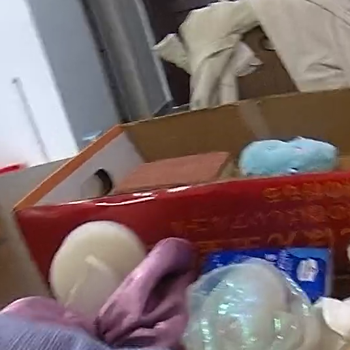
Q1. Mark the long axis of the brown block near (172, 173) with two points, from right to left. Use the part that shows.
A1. (233, 162) and (112, 185)

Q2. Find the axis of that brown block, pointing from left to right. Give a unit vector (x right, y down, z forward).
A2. (0.96, -0.19, -0.21)

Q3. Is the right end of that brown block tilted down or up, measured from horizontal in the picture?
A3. up

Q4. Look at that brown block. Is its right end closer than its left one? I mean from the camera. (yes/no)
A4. yes

